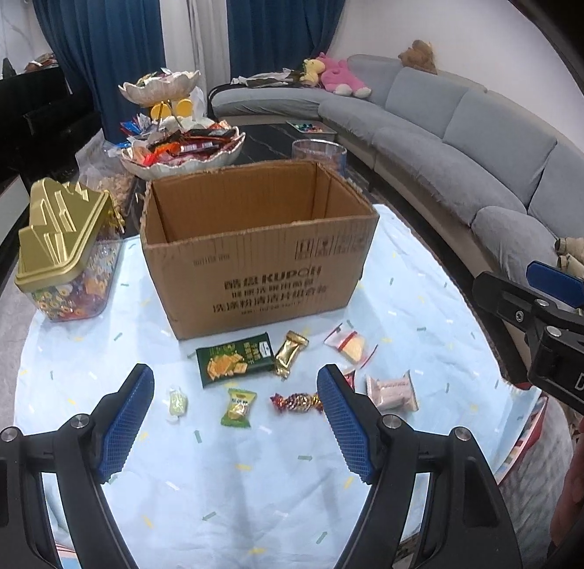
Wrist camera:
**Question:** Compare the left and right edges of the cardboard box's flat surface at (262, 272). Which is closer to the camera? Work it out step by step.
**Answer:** Normal (right, down, forward): x=0.32, y=0.73, z=-0.61
Result: left

